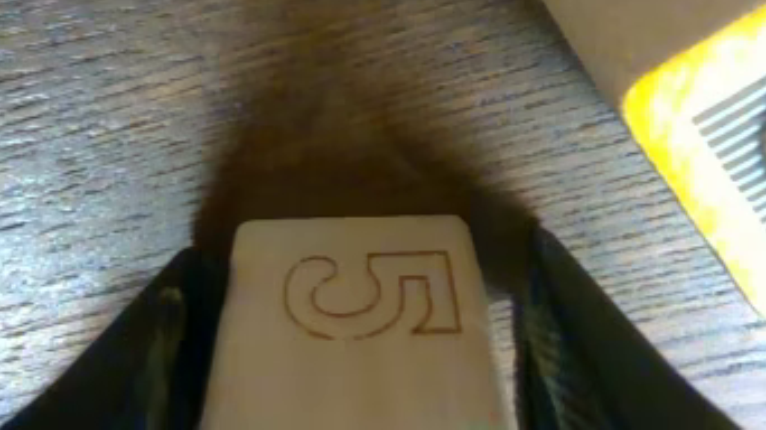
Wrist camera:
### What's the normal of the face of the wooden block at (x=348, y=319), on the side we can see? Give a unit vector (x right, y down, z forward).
(0.00, -0.73, -0.69)

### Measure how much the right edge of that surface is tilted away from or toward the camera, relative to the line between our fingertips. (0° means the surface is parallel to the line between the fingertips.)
2 degrees toward.

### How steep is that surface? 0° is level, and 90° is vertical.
85 degrees.

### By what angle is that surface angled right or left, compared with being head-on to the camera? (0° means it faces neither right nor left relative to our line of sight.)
2 degrees left.

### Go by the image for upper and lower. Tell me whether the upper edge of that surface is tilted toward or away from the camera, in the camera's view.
Away.

